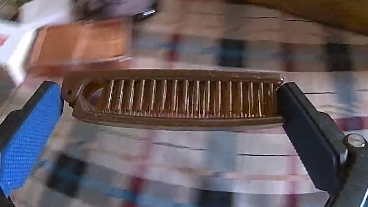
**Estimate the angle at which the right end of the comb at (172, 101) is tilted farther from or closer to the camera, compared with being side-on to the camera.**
closer by 3°

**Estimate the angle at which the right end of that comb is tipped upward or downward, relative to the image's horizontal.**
0°

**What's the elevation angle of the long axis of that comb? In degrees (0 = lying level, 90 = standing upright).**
4°

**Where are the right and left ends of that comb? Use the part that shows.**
(283, 94) and (61, 96)

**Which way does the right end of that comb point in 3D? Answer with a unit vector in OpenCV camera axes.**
(1.00, -0.01, 0.00)

